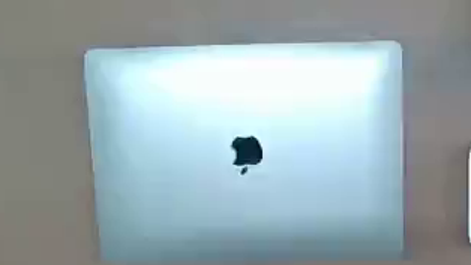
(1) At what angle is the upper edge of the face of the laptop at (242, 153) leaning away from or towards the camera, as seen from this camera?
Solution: 3 degrees towards the camera
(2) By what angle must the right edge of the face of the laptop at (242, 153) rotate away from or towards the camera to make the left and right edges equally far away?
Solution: turn it 7 degrees away from the camera
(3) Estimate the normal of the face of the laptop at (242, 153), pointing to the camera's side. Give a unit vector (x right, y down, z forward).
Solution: [-0.13, 0.02, -0.99]
